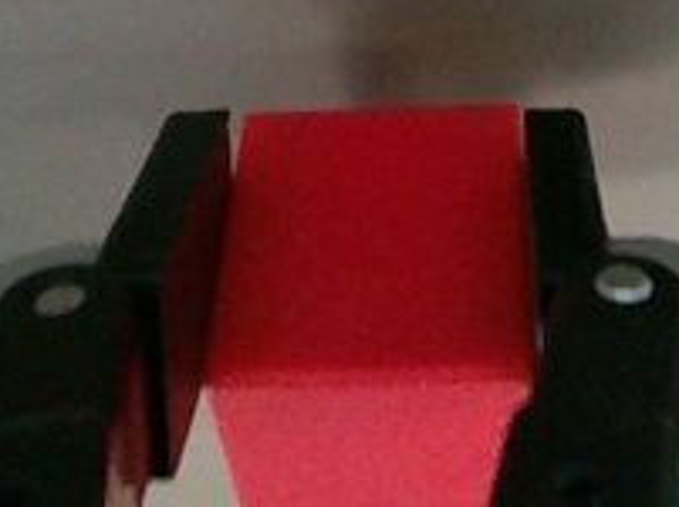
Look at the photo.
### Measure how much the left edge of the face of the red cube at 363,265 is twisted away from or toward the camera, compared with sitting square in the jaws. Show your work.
Normal (right, down, forward): (-0.09, -0.57, -0.82)
Line between the fingertips: (1.00, 0.00, -0.08)
Result: 1 deg away

